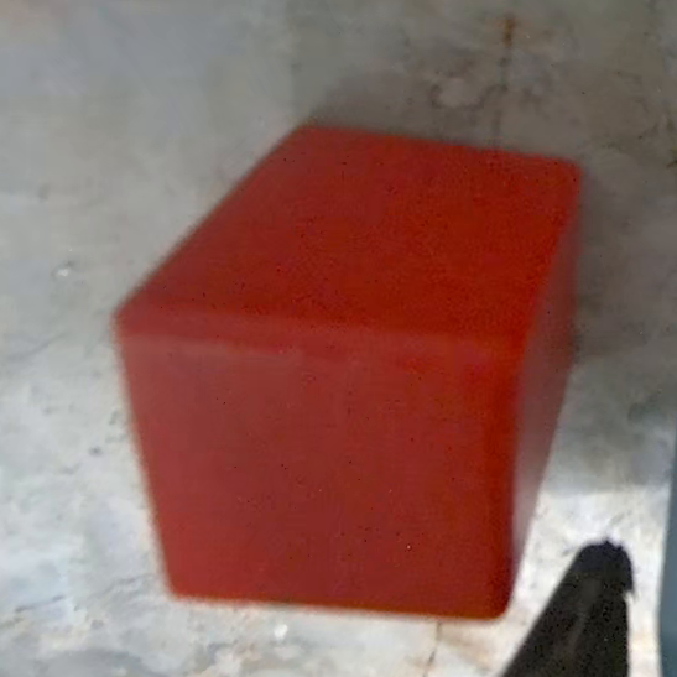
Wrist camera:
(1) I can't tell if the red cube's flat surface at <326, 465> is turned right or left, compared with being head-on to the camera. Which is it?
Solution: Left.
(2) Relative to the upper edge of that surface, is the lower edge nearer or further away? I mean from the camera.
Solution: Further away.
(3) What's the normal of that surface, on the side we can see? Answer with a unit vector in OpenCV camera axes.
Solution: x=-0.37, y=0.60, z=-0.70
